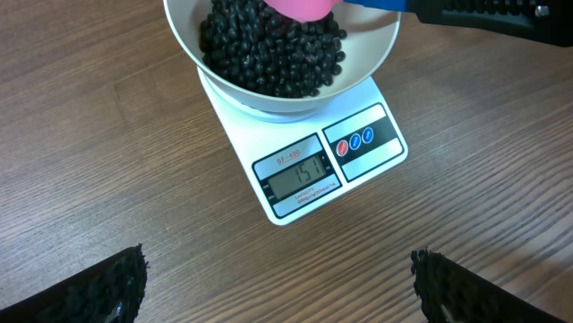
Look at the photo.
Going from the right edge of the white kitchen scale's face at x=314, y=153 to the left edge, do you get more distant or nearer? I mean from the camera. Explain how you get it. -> Normal (right, down, forward): [0.15, -0.10, -0.98]
Result: nearer
